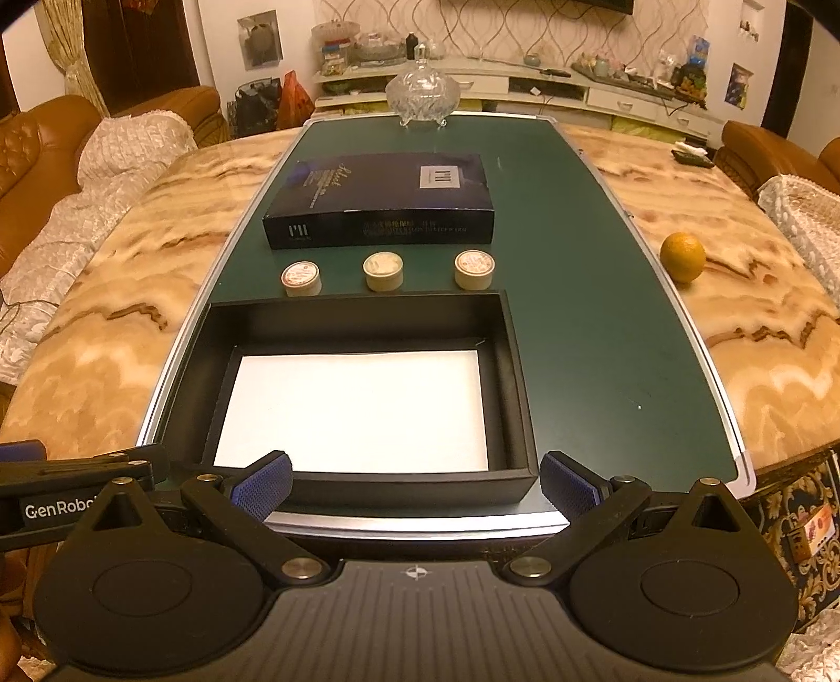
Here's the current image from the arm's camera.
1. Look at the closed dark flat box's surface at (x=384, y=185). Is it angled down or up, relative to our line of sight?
Up
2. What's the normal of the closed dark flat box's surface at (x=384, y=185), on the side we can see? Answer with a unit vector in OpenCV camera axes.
[-0.02, -0.63, -0.78]
